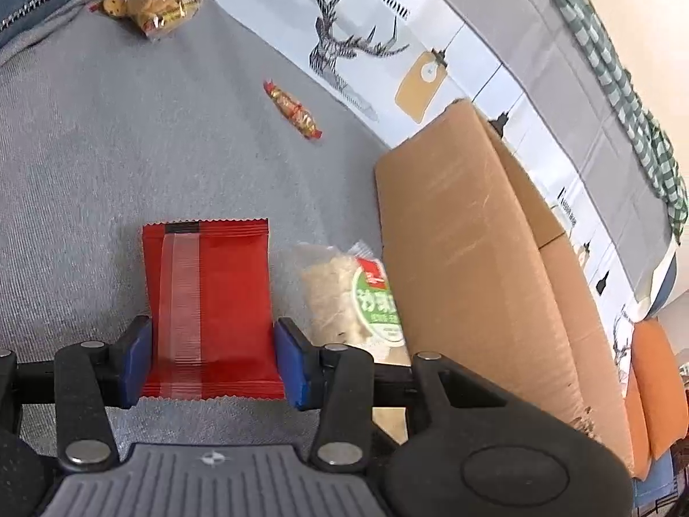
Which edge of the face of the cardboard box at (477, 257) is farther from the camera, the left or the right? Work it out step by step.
Normal (right, down, forward): [-0.69, -0.49, -0.53]
Result: The left edge.

